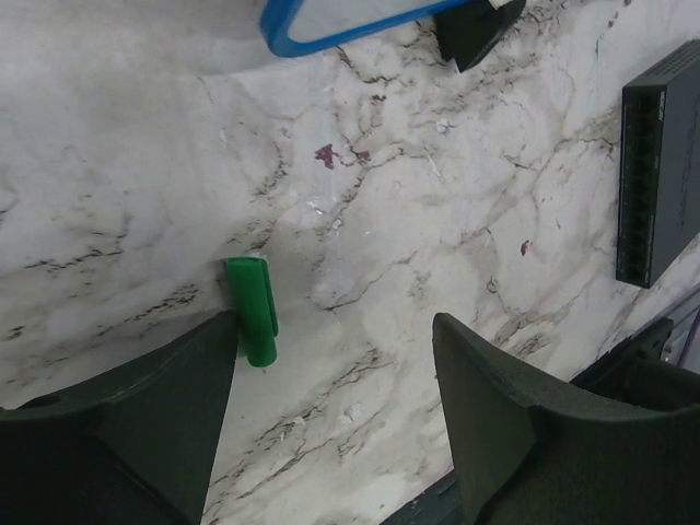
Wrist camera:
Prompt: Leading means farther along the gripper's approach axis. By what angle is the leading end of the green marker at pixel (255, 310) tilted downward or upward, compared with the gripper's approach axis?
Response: Upward by 64 degrees

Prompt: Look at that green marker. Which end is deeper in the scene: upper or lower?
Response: The lower end

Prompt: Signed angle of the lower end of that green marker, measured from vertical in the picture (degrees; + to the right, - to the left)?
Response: 10

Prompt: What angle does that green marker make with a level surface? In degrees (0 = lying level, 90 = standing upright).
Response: 2 degrees

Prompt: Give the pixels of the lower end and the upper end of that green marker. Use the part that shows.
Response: (265, 366) and (245, 255)

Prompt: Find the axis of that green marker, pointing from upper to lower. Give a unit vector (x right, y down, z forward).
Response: (0.06, 0.91, 0.40)

